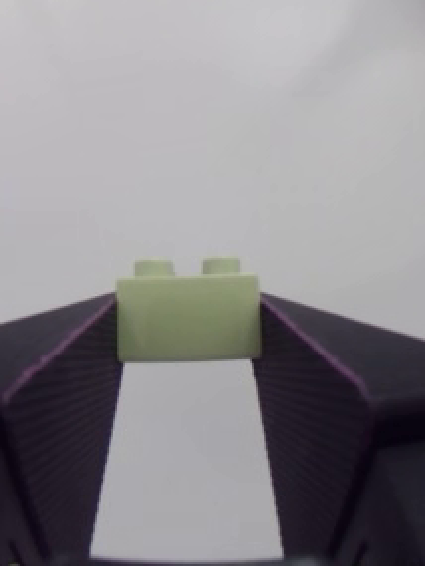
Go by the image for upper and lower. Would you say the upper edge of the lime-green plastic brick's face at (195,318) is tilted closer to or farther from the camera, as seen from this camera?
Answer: closer
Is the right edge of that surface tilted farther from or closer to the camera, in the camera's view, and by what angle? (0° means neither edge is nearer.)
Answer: closer by 3 deg
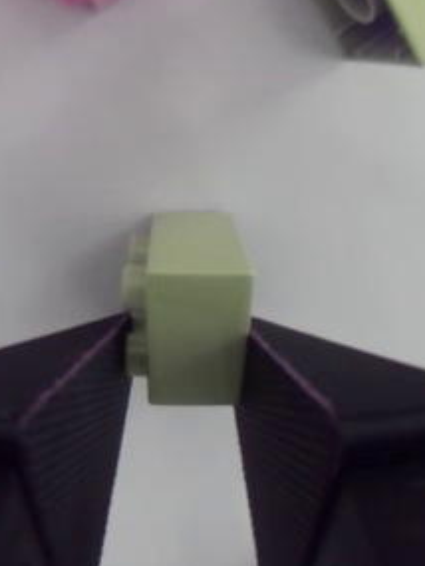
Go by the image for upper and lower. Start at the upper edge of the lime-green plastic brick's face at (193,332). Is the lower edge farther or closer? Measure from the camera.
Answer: farther
